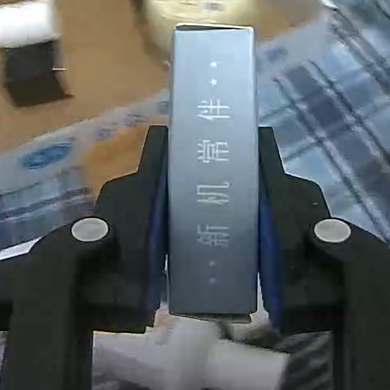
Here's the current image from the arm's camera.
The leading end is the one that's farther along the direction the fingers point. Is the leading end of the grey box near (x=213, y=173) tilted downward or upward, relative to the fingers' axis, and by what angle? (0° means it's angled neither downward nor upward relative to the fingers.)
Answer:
up by 44 degrees
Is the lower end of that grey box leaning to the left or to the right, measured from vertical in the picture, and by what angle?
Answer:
left by 2 degrees
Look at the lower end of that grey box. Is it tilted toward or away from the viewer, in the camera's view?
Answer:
toward
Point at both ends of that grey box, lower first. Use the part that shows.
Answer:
(x=207, y=321) and (x=219, y=23)
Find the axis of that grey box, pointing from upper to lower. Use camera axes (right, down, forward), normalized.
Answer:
[-0.05, 0.99, -0.16]
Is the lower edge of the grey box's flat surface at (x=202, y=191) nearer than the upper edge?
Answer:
yes
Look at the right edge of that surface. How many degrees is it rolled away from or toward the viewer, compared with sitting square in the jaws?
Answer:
0 degrees
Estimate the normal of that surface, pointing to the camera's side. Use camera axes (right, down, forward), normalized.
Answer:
[-0.01, -0.17, -0.99]
